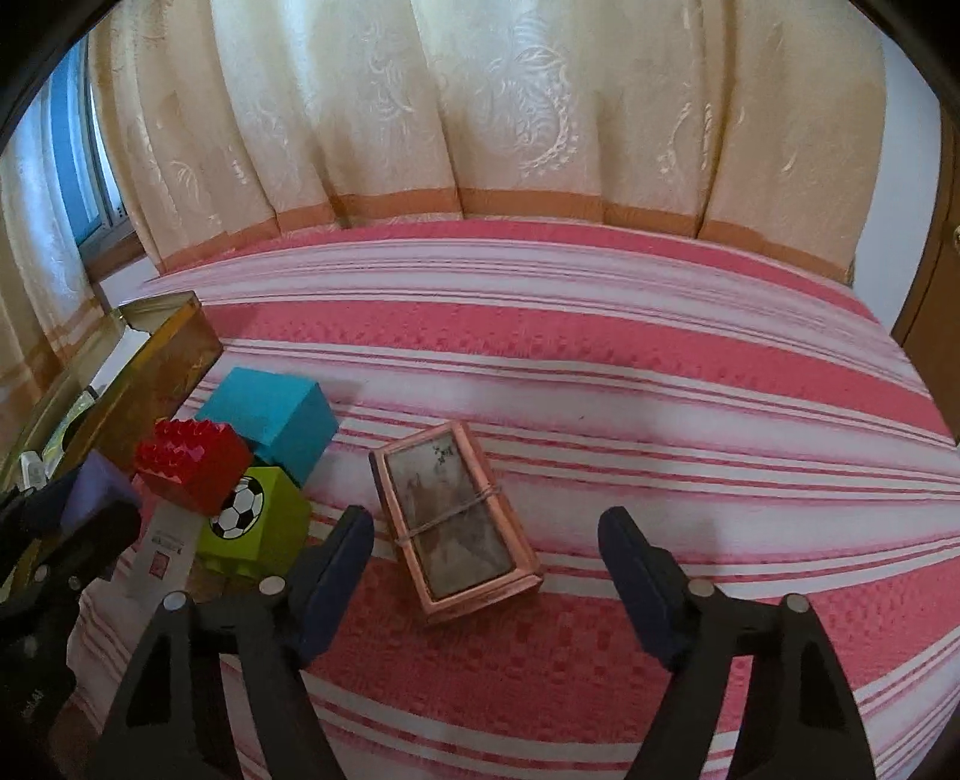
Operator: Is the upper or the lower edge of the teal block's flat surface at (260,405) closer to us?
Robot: the lower edge
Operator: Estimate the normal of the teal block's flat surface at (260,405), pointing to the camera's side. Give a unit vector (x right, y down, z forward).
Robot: (-0.06, -0.70, -0.71)
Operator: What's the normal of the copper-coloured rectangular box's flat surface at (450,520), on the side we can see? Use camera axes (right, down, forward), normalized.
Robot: (-0.10, -0.69, -0.72)
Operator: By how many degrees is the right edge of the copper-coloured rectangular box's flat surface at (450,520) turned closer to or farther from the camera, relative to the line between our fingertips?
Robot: 5 degrees closer to the camera
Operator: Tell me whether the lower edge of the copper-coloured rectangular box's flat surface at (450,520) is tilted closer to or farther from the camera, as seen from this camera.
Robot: closer to the camera
